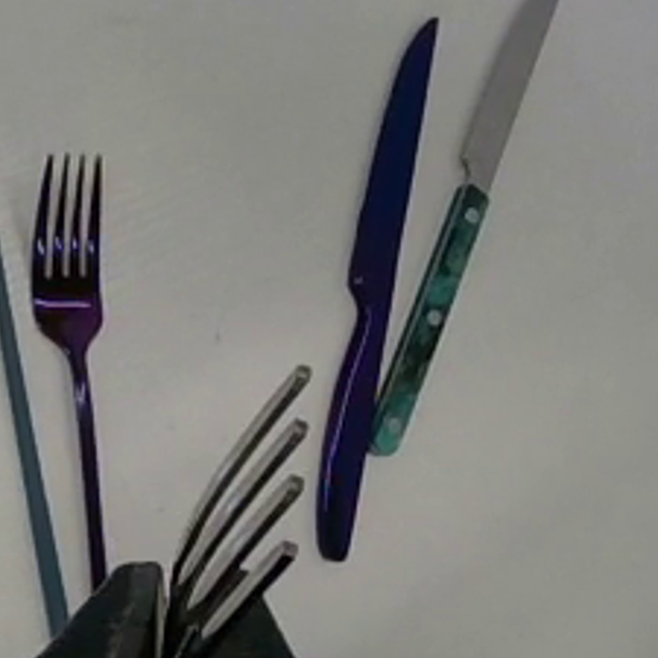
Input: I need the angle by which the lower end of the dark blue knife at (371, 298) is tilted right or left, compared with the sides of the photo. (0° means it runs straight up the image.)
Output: 10 degrees left
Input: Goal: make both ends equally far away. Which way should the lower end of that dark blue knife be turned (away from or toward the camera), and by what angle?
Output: turn it 18 degrees away from the camera
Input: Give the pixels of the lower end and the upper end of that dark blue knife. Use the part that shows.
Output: (327, 559) and (418, 19)
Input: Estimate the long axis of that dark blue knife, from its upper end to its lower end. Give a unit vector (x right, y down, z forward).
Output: [-0.16, 0.95, -0.26]
